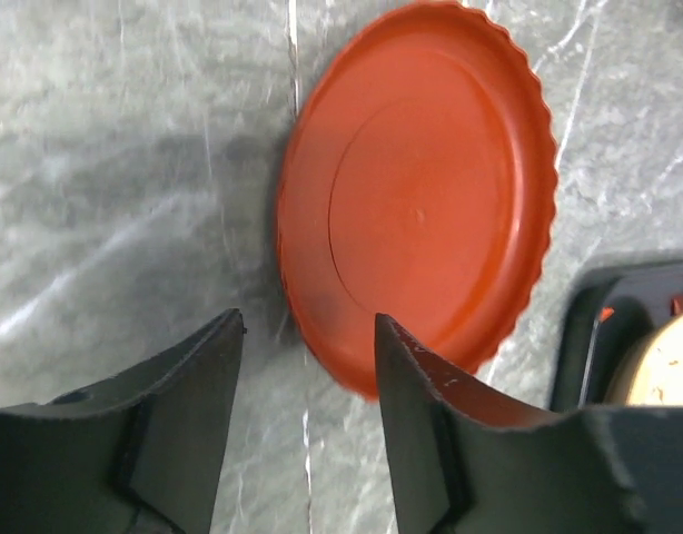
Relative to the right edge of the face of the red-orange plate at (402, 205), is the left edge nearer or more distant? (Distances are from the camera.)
nearer
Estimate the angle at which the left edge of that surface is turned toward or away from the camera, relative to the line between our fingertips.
toward by 34 degrees
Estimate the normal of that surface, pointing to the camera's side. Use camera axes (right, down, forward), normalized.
(0.58, 0.18, -0.80)
